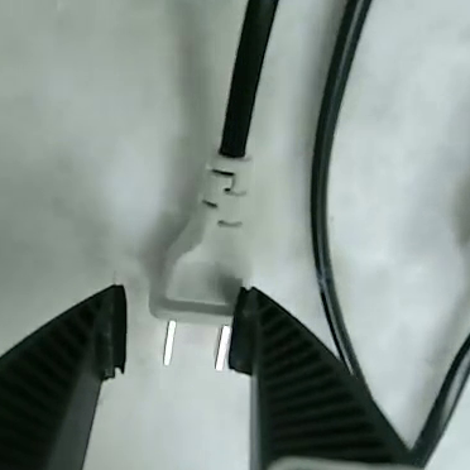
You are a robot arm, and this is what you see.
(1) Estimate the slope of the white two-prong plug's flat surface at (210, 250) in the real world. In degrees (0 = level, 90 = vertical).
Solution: 2°
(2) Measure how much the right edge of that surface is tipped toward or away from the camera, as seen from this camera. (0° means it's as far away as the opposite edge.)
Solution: 6° away from the camera
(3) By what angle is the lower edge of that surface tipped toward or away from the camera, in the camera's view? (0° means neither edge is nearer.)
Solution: 27° away from the camera
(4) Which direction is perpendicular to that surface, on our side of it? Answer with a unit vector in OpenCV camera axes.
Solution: x=0.13, y=0.42, z=-0.90
